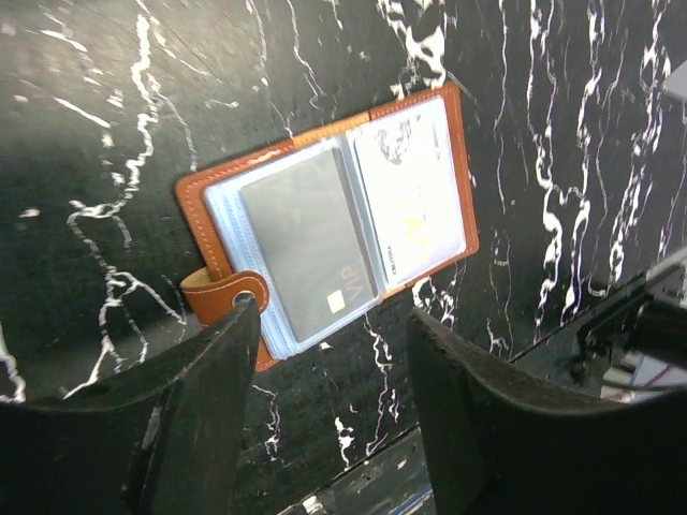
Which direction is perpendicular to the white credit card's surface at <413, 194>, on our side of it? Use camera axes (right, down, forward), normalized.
[0.51, 0.27, -0.82]

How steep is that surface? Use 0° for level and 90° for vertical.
2 degrees.

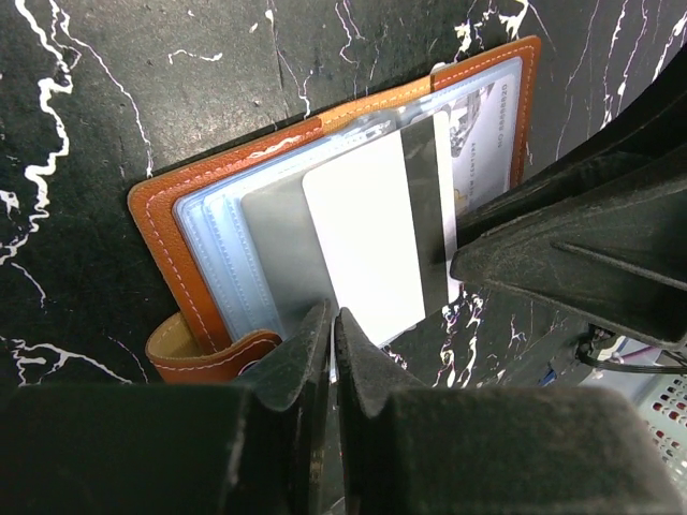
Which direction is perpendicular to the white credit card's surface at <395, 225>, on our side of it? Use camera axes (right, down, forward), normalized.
[0.52, 0.42, -0.74]

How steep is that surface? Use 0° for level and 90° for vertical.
5 degrees.

